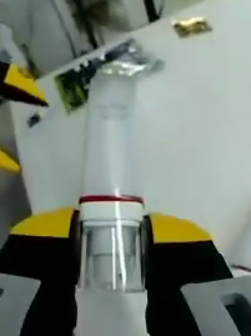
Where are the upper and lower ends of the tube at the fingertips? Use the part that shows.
[109, 63] and [111, 292]
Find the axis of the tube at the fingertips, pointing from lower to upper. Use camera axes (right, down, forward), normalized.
[-0.04, -0.89, 0.45]
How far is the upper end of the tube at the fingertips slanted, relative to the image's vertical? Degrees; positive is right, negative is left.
0
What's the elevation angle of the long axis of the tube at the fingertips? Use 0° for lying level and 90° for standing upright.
9°
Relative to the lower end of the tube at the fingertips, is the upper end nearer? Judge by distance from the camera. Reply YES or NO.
NO
